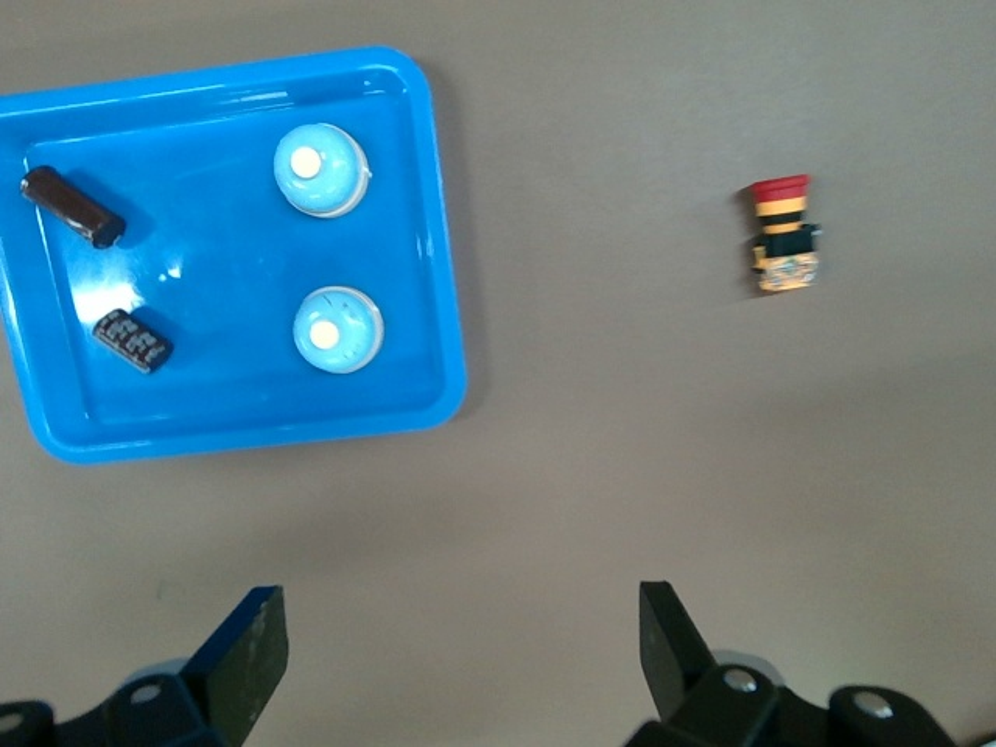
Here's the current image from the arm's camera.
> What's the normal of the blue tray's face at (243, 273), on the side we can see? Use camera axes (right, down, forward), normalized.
[-0.04, 0.16, -0.99]
